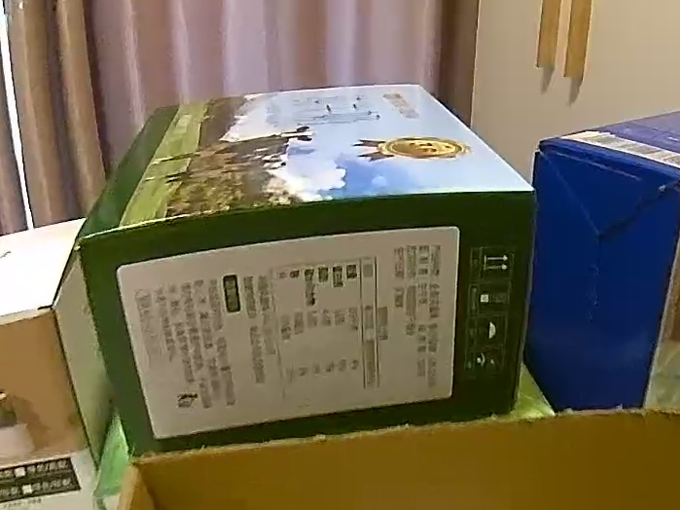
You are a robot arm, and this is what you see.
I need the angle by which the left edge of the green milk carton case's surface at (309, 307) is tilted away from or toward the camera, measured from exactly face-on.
toward by 5 deg
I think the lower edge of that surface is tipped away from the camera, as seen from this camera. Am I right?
yes
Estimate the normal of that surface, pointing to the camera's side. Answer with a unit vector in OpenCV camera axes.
[0.11, 0.36, -0.93]
